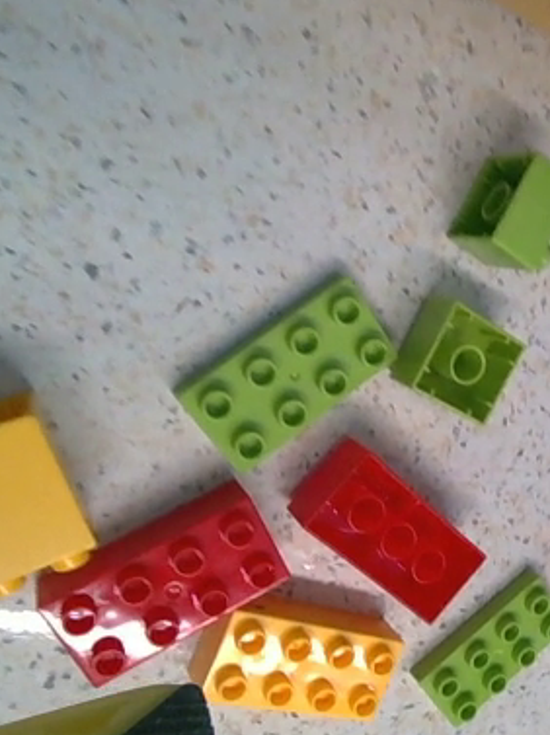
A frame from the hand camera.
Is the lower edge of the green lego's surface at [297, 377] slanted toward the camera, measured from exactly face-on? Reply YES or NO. NO
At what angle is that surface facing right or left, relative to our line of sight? right by 16 degrees
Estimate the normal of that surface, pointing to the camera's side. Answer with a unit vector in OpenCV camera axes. x=0.24, y=0.13, z=-0.96
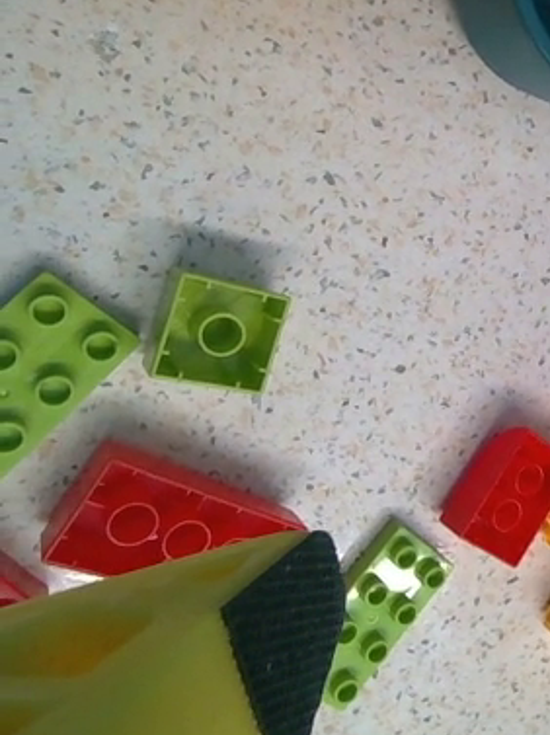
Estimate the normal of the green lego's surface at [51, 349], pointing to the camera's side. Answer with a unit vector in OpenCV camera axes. x=0.20, y=0.15, z=-0.97
